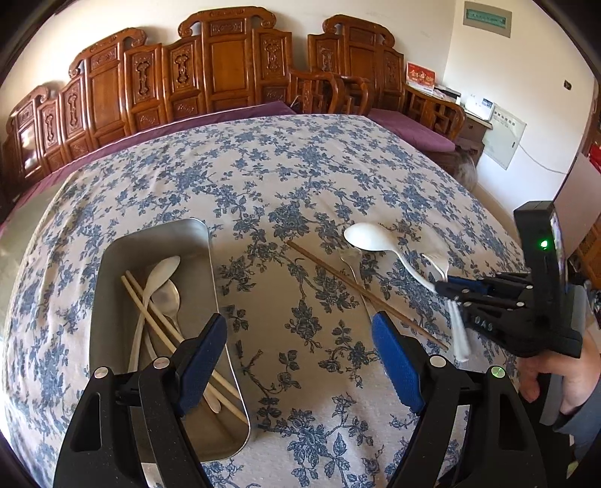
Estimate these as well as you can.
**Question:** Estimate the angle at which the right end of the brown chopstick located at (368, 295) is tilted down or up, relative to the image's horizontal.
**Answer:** 34 deg down.

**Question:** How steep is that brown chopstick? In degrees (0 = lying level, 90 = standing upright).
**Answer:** 2 deg.

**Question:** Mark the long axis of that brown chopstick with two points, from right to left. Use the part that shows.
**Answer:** (448, 349) and (287, 240)

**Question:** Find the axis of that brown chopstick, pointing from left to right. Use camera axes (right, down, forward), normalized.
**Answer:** x=0.78, y=0.52, z=-0.34

